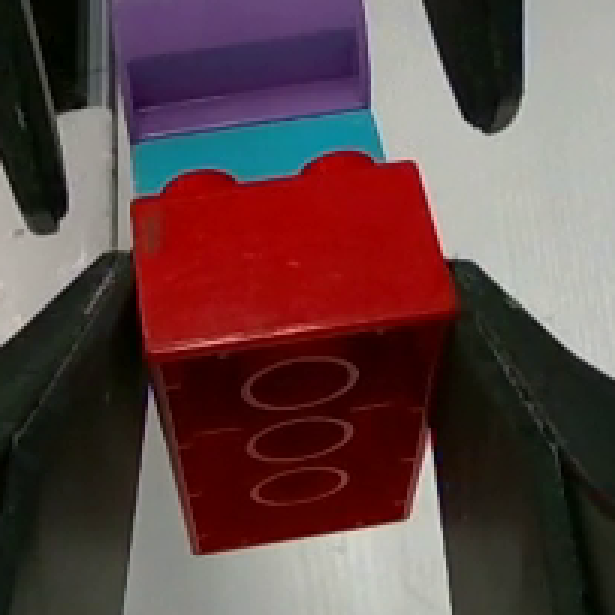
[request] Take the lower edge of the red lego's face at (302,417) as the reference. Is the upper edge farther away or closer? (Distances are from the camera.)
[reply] Closer
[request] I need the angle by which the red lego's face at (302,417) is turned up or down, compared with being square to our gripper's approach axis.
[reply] Down by 4 degrees
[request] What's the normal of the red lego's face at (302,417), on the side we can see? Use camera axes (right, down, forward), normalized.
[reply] [0.13, 0.88, -0.47]
